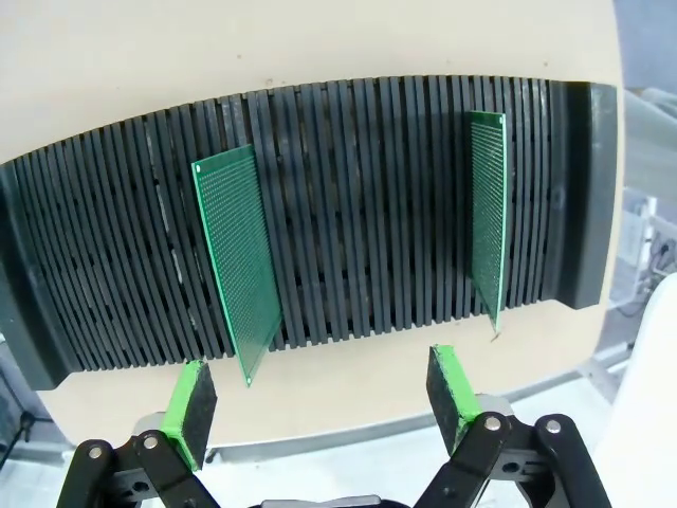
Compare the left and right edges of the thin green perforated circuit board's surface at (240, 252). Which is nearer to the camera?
the left edge

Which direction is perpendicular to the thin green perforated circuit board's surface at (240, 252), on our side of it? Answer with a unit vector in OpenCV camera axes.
x=0.99, y=-0.06, z=-0.15

